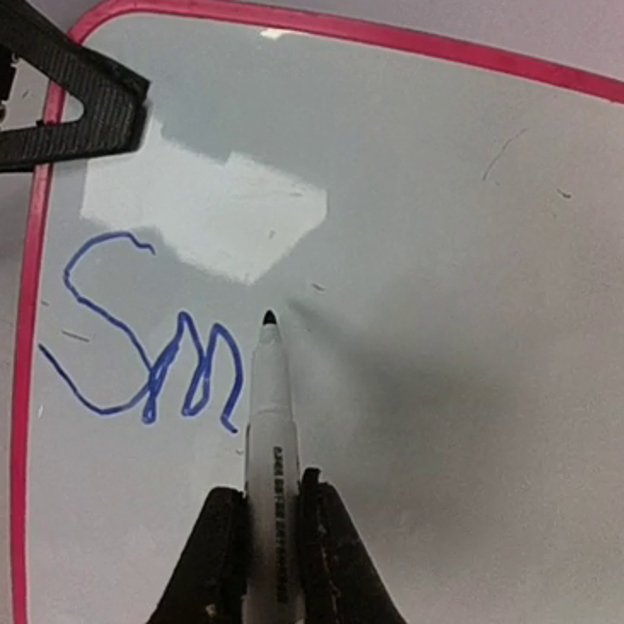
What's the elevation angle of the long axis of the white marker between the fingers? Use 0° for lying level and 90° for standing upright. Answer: 20°
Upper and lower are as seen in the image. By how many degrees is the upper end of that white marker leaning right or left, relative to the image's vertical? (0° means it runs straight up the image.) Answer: left by 1°
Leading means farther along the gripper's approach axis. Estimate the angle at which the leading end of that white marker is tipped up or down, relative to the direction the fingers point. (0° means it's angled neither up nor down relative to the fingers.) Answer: down by 6°
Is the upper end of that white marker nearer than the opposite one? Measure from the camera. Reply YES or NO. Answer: NO
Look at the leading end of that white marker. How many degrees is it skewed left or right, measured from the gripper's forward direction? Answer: 0°
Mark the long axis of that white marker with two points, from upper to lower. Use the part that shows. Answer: column 268, row 312 and column 274, row 623
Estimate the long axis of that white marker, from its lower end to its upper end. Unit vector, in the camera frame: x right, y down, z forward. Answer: [-0.07, -0.50, 0.87]
